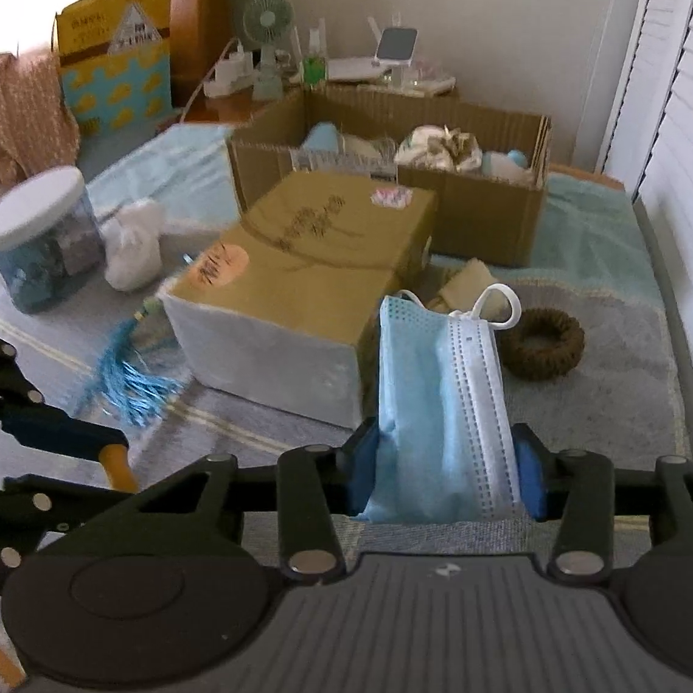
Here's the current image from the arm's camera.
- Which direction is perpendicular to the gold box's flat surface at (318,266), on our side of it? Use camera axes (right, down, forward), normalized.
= [-0.04, -0.66, -0.75]
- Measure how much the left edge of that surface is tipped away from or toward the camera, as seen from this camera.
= away by 6°
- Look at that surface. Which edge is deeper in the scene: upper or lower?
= upper
